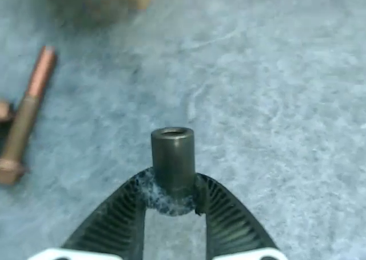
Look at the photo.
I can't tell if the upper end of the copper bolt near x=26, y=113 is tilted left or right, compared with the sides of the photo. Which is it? right
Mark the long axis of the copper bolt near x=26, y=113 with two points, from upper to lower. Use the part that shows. x=50, y=46 and x=2, y=183
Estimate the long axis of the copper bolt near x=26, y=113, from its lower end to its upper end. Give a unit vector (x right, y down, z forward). [0.23, -0.96, 0.15]
